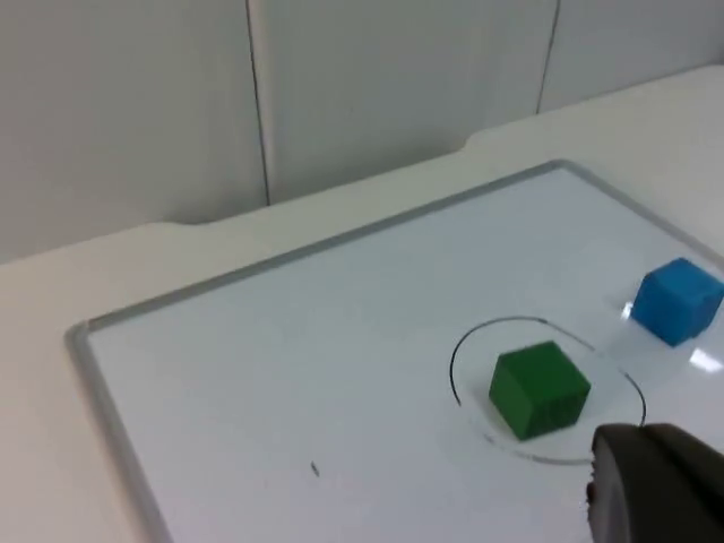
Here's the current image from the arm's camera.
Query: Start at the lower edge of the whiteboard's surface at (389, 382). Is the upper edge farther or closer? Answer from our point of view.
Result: farther
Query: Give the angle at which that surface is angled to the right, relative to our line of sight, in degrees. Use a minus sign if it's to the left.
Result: 3
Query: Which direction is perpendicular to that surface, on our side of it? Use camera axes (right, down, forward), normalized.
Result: [0.01, -0.77, -0.64]
